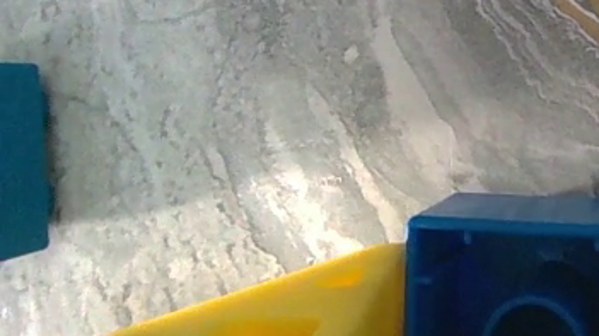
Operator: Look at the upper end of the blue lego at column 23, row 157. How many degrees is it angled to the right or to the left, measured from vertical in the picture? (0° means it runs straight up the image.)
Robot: To the left by 3 degrees.
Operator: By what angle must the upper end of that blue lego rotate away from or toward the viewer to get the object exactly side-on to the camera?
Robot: 0 degrees.
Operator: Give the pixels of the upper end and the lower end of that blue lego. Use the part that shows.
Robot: column 18, row 62 and column 28, row 254
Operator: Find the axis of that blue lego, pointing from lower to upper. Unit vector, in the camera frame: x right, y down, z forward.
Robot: [-0.13, -0.99, -0.06]
